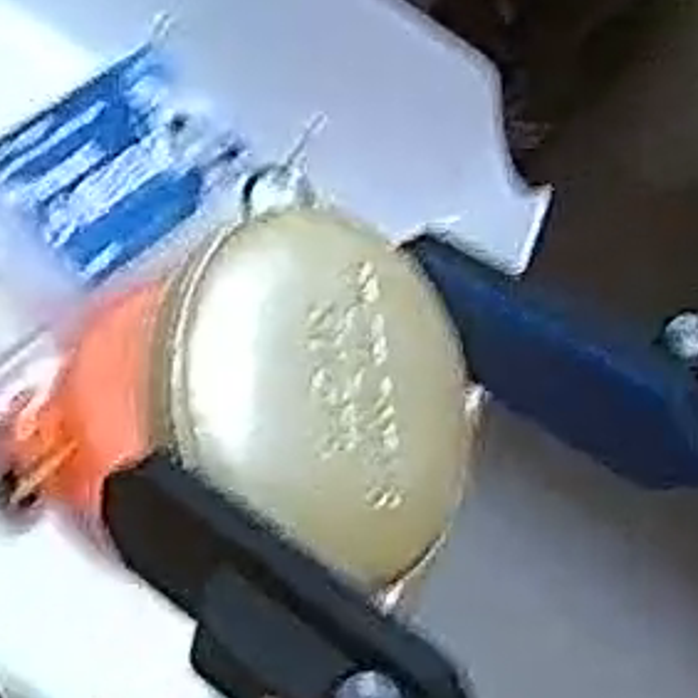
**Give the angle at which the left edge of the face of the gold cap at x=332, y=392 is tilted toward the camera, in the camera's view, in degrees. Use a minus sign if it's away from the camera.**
38

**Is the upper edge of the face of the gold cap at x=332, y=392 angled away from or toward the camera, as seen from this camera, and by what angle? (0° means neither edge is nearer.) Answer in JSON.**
{"direction": "away", "degrees": 14}

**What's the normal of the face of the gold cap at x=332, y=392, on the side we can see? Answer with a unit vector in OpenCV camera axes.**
(0.61, -0.21, -0.76)

